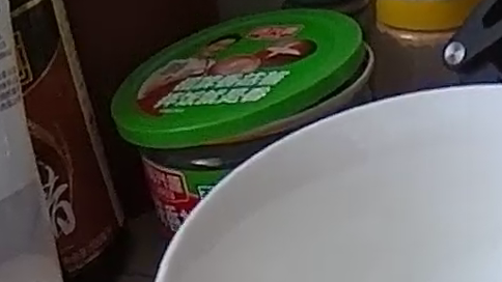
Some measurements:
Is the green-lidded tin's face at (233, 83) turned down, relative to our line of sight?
No

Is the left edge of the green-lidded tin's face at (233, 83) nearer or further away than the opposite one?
Further away

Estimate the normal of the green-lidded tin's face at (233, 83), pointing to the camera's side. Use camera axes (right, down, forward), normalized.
x=-0.28, y=-0.84, z=-0.47

